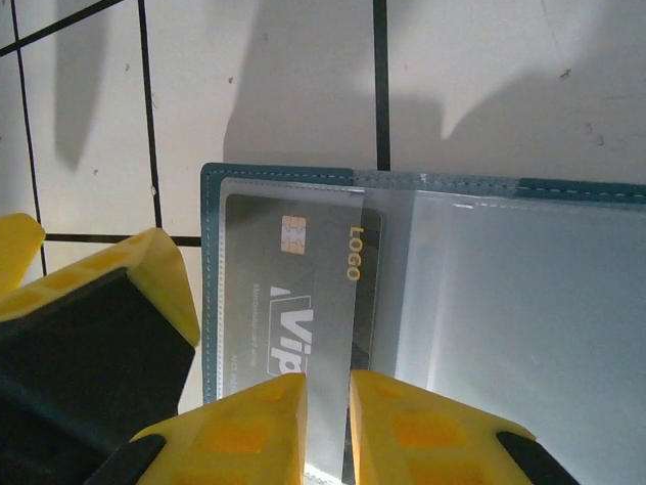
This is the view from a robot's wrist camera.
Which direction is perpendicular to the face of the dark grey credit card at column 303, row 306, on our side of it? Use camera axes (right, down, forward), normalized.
[-0.49, 0.11, -0.86]
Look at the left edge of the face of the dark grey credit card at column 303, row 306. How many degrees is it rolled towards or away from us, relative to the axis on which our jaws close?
30 deg away.
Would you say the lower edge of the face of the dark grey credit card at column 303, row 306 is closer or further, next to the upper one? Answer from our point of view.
Further.
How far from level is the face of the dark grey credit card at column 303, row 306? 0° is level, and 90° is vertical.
0 deg.
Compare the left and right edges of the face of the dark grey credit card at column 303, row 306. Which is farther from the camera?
Left.
